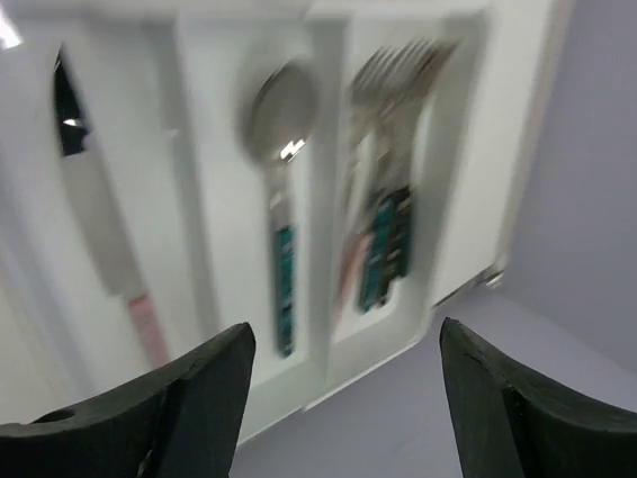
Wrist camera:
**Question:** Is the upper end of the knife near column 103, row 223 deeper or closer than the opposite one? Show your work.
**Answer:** Ends: upper column 38, row 53; lower column 157, row 366
Axis, lower to upper (right, down, forward): (-0.02, -0.82, -0.57)
Result: Closer.

